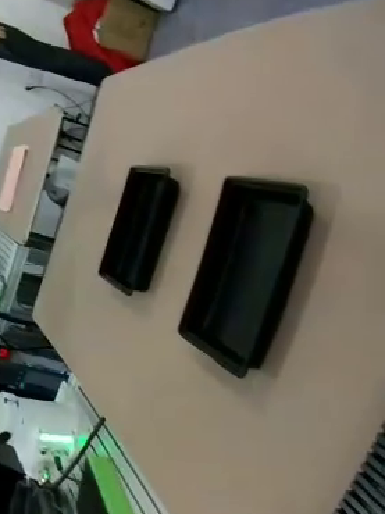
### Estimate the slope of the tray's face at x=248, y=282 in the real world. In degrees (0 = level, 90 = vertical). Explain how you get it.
Normal (right, down, forward): (-0.78, -0.27, -0.56)
Up: (-0.79, -0.28, -0.55)
Result: 1°.

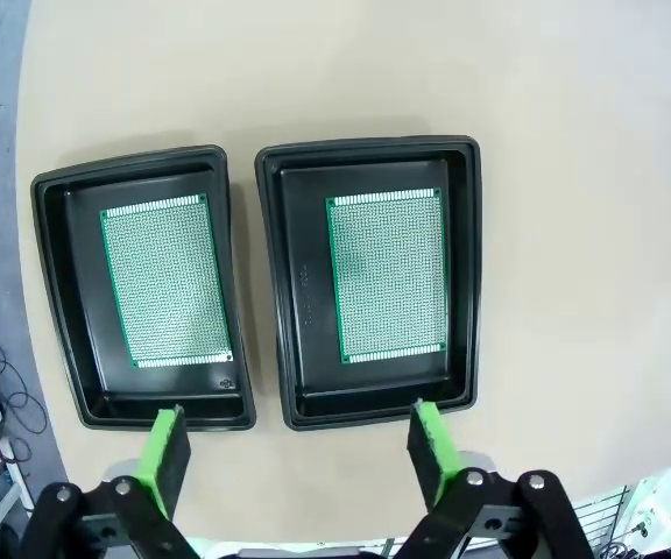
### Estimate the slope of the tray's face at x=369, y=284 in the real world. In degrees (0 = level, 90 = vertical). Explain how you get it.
Normal (right, down, forward): (0.09, 0.25, -0.96)
Up: (0.10, 0.24, -0.97)
Result: 1°.

